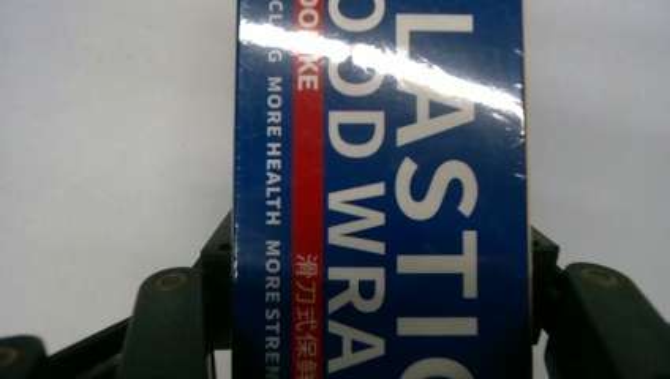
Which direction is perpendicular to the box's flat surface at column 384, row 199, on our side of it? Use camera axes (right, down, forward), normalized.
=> [0.01, -0.04, -1.00]
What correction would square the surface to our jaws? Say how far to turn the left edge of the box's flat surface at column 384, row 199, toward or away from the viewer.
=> 0 degrees
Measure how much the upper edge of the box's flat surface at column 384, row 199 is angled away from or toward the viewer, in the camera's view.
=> away by 1 degree
